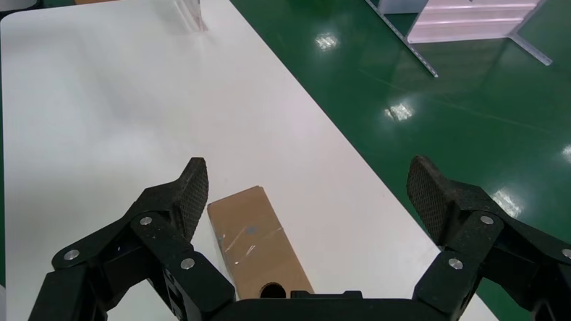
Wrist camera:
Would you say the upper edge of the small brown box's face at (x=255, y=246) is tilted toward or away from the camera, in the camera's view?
away
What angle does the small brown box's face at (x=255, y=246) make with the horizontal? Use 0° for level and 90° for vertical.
2°
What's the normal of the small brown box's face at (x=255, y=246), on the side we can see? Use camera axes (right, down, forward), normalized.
[0.04, -0.59, -0.81]
